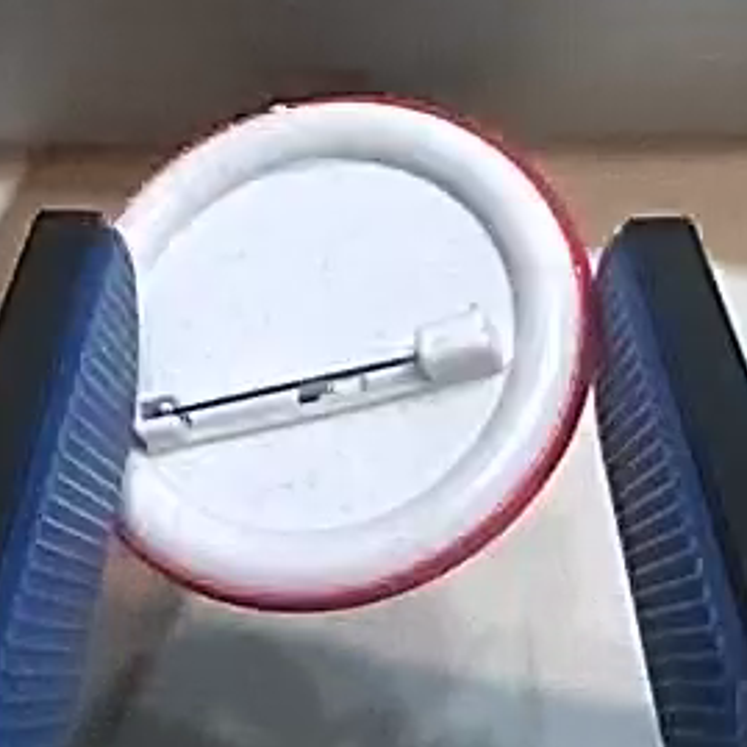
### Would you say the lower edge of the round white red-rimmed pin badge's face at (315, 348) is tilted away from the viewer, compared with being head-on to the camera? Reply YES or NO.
NO

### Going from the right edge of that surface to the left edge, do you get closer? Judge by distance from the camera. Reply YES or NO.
NO

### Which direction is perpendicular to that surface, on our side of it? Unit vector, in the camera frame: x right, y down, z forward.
x=-0.14, y=-0.34, z=-0.93

